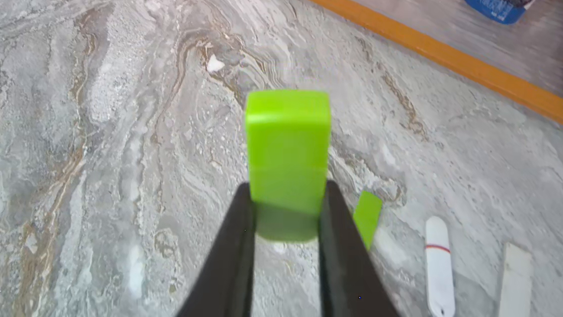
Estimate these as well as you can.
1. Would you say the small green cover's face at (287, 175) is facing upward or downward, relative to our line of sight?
Downward
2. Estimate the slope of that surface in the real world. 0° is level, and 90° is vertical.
68 deg
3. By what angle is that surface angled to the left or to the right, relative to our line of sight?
6 deg to the left
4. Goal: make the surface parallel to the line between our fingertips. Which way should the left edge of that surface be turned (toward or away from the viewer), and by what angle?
Turn it 4 deg toward the viewer
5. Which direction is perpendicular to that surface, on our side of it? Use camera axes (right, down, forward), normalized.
(-0.07, 0.75, -0.66)
